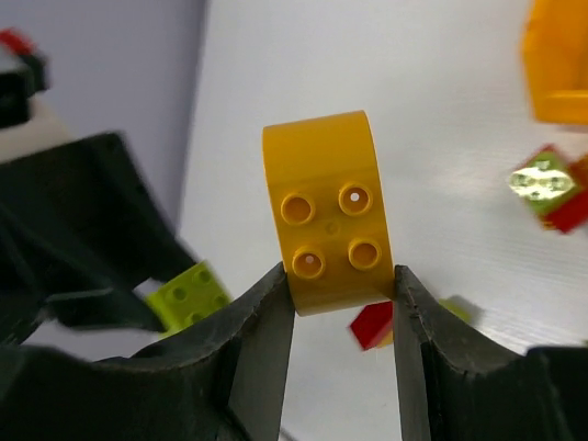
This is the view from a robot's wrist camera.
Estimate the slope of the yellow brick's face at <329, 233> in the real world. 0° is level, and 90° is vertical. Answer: 49°
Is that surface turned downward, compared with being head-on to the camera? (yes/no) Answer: Yes
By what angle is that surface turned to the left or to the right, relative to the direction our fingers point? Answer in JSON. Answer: {"direction": "right", "degrees": 6}
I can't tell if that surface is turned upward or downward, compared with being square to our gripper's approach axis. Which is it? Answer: Up
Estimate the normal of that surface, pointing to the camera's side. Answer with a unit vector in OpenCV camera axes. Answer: x=-0.07, y=0.23, z=-0.97
